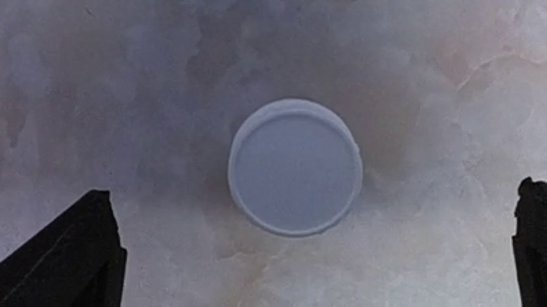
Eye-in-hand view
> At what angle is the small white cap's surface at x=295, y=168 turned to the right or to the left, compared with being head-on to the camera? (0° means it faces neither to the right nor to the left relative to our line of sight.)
0 deg.
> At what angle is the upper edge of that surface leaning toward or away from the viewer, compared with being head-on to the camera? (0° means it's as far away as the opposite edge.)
14 deg toward.
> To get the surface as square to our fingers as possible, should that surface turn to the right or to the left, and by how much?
Turn it 2 deg left.
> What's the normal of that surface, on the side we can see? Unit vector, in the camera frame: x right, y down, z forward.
(-0.05, 0.20, -0.98)
